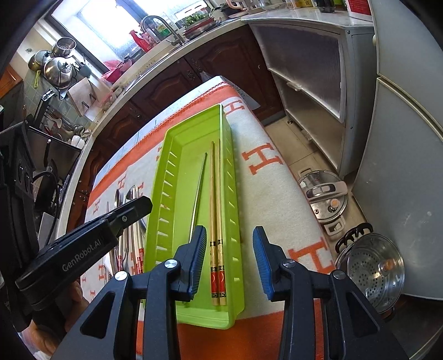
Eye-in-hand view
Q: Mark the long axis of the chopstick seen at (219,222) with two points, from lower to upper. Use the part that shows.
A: (222,305) and (217,139)
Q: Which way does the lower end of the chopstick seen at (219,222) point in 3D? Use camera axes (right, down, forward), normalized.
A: (0.02, 0.81, -0.58)
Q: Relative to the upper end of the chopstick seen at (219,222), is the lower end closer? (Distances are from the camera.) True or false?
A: True.
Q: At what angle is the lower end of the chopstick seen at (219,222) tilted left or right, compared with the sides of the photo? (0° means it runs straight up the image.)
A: Right by 2°.
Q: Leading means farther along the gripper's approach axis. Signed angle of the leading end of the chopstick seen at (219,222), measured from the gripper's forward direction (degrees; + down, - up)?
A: -43
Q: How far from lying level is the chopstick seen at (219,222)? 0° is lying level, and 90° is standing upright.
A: 2°.
